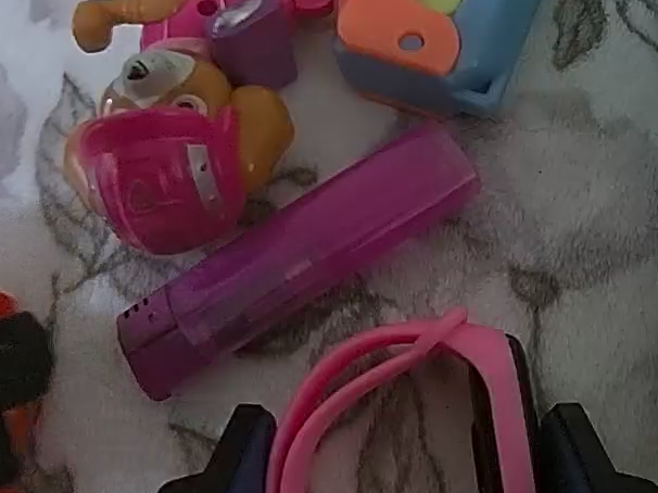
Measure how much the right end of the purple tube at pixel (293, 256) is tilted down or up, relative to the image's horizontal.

33° up

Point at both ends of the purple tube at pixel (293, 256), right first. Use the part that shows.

(462, 149) and (126, 365)

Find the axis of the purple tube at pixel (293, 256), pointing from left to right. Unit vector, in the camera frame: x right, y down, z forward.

(0.84, -0.54, 0.02)

